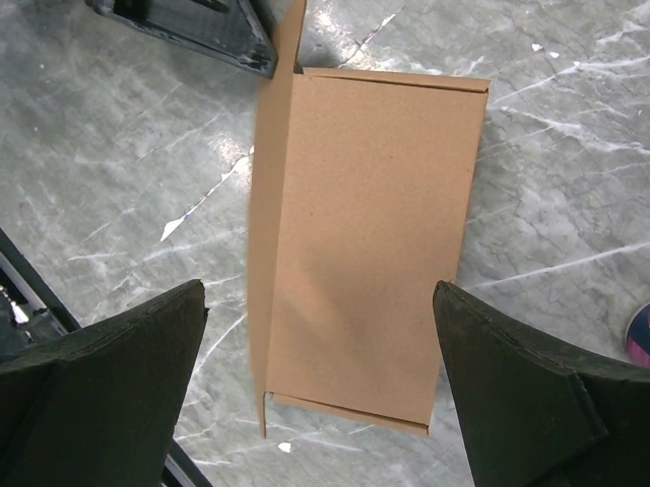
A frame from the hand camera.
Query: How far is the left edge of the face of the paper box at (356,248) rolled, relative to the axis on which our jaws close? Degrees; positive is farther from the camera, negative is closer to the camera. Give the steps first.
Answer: Normal (right, down, forward): x=-0.19, y=0.22, z=-0.96
Line between the fingertips: x=1.00, y=0.00, z=-0.03
Result: 9
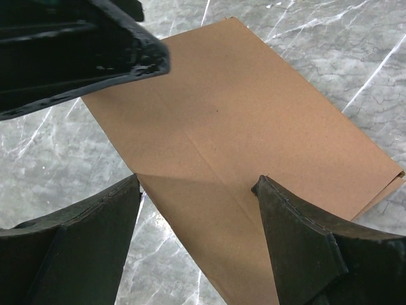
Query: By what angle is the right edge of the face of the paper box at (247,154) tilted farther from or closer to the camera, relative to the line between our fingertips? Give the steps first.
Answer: Normal (right, down, forward): x=0.11, y=-0.34, z=-0.93
Line between the fingertips: x=1.00, y=0.00, z=-0.03
Result: farther by 8 deg
